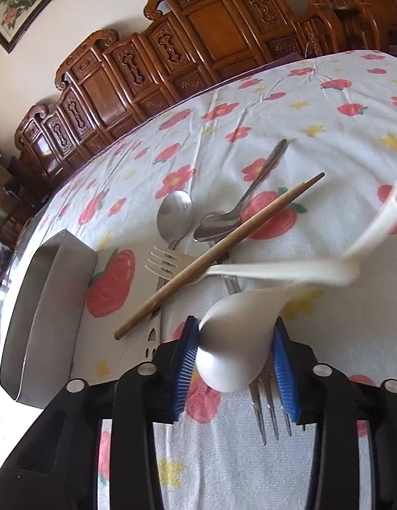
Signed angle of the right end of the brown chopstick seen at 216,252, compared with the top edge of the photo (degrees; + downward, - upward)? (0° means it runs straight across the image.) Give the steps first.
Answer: Ends: right 322,171; left 113,335
Result: -38
